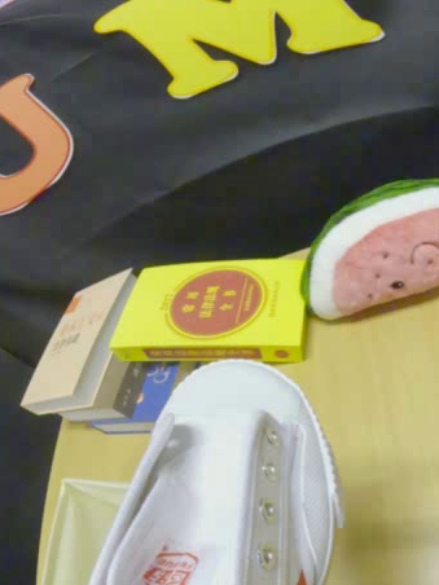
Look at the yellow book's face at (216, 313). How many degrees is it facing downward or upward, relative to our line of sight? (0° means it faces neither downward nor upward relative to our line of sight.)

41° up

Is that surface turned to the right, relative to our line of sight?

No

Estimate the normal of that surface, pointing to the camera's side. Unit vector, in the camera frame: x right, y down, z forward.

(-0.24, -0.68, -0.69)

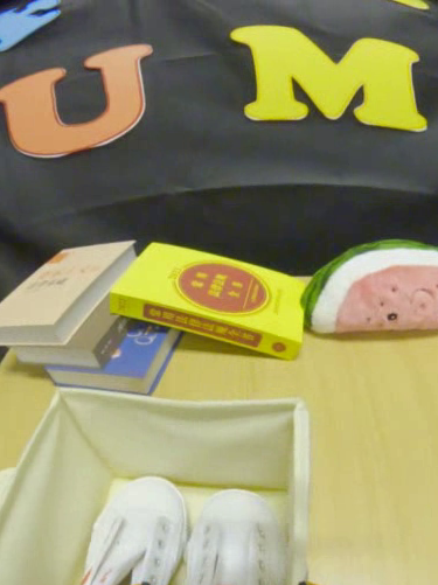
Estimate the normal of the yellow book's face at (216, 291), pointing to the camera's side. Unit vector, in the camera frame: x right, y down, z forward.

(0.20, -0.79, -0.58)

